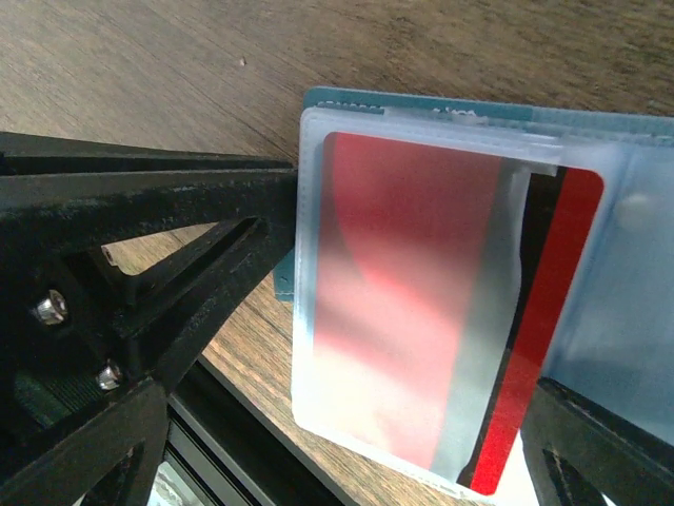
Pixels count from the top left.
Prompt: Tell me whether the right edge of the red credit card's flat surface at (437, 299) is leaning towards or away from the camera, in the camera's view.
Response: Towards the camera.

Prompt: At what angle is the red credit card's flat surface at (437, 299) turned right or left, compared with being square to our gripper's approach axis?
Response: 25 degrees left.

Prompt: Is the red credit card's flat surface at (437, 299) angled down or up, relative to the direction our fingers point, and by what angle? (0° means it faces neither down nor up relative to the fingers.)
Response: 2 degrees up.

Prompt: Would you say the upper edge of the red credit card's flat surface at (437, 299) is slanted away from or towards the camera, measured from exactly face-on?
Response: Towards the camera.

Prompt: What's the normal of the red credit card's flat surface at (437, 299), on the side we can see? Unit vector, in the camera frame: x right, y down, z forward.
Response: x=-0.43, y=0.35, z=-0.83

